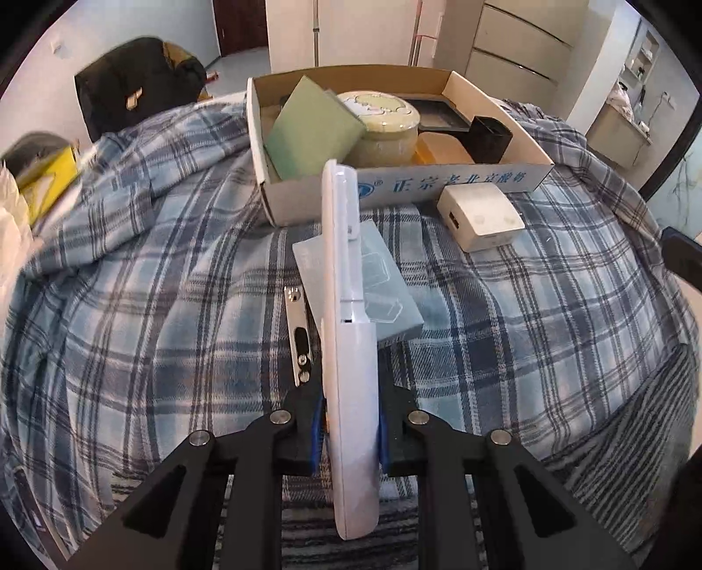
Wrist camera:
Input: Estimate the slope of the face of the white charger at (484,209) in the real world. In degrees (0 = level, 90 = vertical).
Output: 2°
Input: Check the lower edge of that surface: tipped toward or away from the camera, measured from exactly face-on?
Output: toward
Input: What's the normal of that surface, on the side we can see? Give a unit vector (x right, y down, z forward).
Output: (0.06, -0.43, -0.90)
